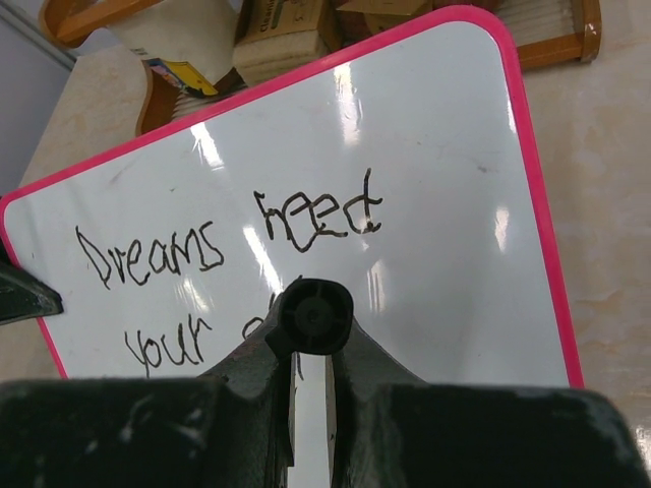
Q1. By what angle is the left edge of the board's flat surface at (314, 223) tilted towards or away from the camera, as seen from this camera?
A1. away by 21°

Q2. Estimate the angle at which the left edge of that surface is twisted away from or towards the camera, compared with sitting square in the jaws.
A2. away by 20°

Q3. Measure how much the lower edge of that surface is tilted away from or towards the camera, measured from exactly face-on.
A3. away by 10°

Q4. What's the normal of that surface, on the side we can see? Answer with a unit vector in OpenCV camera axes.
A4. [-0.34, 0.22, -0.92]

